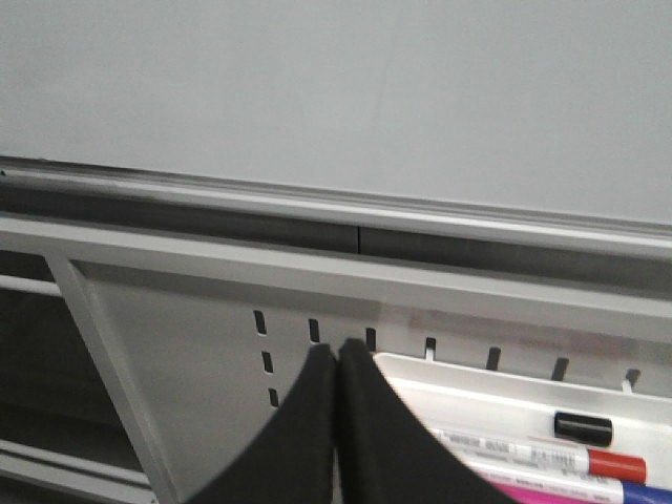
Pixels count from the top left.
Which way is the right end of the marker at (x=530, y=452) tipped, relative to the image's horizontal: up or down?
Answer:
down
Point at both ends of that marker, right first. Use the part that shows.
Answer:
(x=646, y=471) and (x=429, y=434)
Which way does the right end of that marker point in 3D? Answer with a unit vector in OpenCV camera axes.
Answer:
[0.96, 0.08, -0.25]
